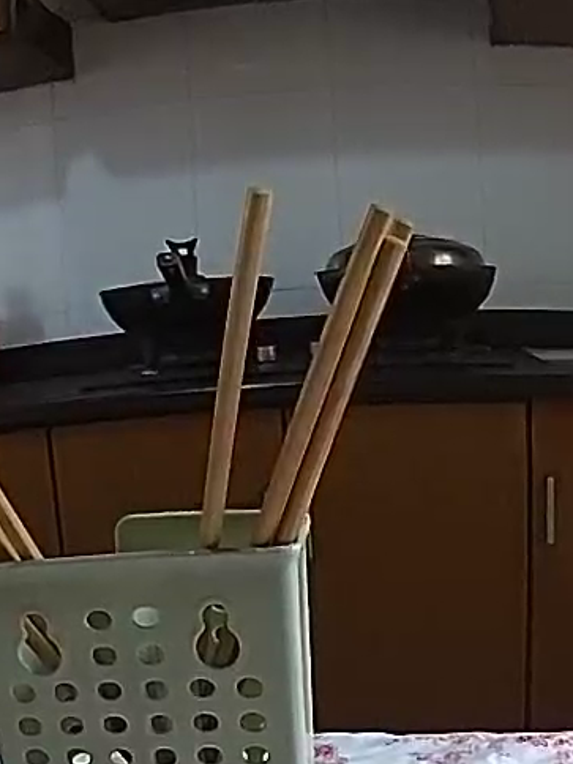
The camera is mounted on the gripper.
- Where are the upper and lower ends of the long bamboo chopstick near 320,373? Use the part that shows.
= 382,206 and 261,542
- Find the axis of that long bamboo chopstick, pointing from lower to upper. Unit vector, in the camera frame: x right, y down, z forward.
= x=0.28, y=-0.87, z=-0.40
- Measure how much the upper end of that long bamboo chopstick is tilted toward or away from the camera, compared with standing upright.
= Toward the camera by 22 deg.
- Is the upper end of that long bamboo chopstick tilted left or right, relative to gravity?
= Right.
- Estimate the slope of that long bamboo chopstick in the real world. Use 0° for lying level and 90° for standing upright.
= 61 deg.
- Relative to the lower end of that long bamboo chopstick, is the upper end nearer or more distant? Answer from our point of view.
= Nearer.
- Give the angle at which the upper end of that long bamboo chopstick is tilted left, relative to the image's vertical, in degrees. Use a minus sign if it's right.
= -20
